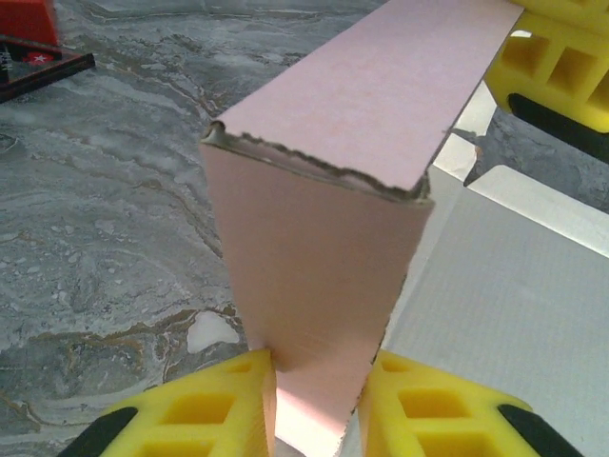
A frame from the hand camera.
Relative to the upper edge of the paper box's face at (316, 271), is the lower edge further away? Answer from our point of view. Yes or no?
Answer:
yes
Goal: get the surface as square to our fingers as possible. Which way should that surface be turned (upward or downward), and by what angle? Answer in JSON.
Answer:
{"turn": "up", "degrees": 20}
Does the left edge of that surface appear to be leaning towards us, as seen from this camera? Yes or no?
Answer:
no
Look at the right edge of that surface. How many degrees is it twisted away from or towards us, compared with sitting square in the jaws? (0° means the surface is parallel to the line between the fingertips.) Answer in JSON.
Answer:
{"direction": "towards", "degrees": 23}
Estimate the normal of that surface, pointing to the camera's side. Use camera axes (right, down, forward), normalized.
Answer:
[-0.41, 0.66, -0.63]
